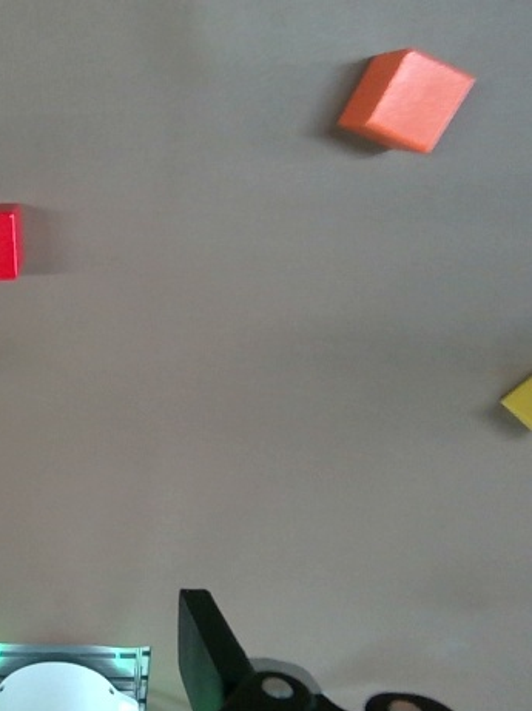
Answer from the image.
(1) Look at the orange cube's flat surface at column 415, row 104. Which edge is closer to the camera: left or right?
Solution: Left.
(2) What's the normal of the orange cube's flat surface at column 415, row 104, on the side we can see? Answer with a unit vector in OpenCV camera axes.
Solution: [0.28, 0.37, -0.89]
